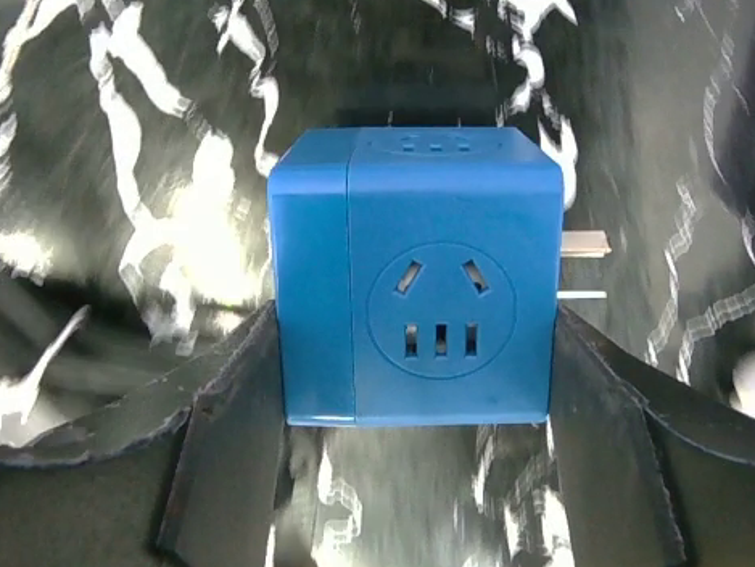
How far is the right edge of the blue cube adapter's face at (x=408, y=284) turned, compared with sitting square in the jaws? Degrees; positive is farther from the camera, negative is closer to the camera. 2
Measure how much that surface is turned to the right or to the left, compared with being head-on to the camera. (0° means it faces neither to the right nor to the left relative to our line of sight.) 0 degrees
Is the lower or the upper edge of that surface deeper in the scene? Lower
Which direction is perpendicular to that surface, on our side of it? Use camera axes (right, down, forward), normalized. (-0.05, 0.35, -0.94)
